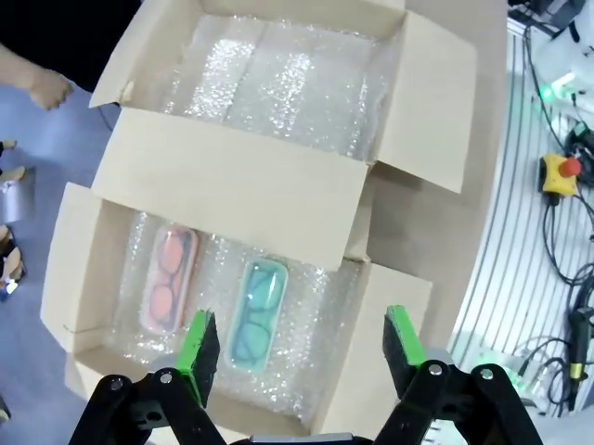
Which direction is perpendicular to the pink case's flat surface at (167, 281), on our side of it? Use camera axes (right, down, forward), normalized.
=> [-0.08, -0.12, -0.99]
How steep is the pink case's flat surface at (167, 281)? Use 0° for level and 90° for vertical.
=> 3 degrees
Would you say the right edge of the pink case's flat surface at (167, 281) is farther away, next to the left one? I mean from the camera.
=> Nope
